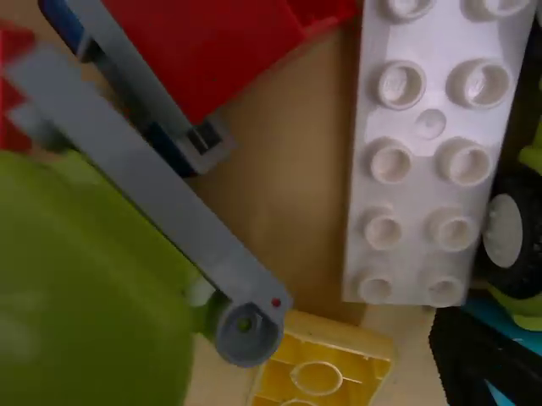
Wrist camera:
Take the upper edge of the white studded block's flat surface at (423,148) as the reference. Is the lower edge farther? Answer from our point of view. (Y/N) Y
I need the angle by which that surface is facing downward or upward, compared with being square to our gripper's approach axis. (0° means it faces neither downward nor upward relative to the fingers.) 4° up
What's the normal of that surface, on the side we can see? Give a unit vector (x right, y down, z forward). x=-0.11, y=0.36, z=-0.93
